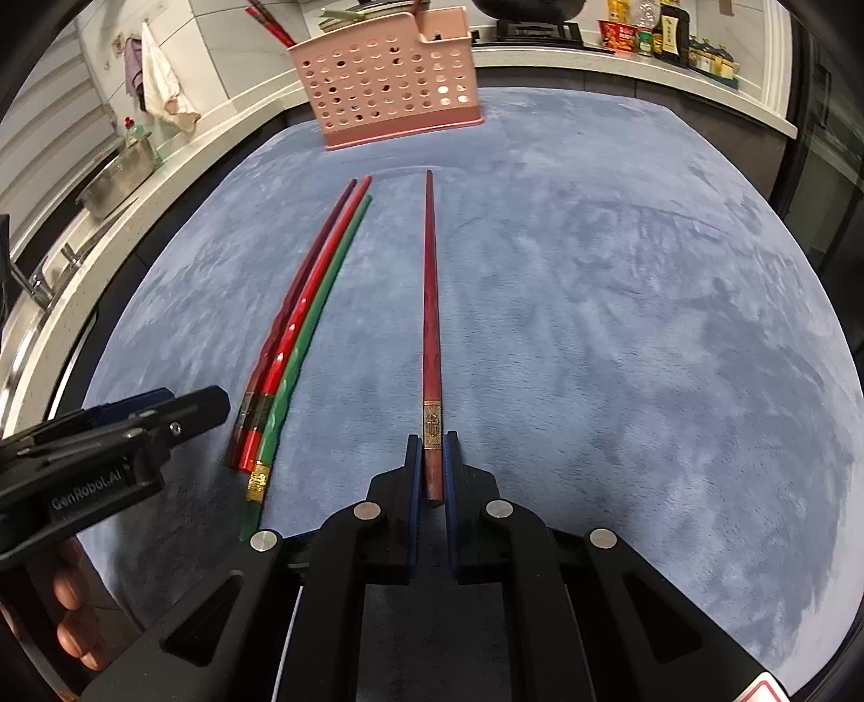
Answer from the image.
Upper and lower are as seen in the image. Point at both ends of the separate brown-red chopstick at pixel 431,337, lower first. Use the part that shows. 434,504 and 428,170
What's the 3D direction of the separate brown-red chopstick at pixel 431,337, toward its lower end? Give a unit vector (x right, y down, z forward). x=0.01, y=0.83, z=-0.56
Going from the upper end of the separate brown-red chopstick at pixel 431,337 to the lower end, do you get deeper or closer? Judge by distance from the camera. closer
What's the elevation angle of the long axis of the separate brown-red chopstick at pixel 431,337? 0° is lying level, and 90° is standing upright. 1 deg
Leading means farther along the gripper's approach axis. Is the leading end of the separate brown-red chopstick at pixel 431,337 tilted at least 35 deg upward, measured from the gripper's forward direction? yes
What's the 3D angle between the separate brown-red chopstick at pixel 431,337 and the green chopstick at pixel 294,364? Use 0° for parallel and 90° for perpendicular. 8 deg
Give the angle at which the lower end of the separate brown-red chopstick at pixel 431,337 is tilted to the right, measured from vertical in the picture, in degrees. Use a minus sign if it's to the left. 1
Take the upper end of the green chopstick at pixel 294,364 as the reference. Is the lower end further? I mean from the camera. no
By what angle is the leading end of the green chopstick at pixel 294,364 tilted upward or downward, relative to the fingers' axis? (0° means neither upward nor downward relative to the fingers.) upward by 45 deg
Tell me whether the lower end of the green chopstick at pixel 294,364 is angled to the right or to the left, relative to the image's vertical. to the left
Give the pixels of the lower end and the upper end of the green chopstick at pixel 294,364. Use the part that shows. 246,542 and 369,195
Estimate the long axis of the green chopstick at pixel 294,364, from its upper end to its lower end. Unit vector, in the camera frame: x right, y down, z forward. x=-0.13, y=0.84, z=-0.53
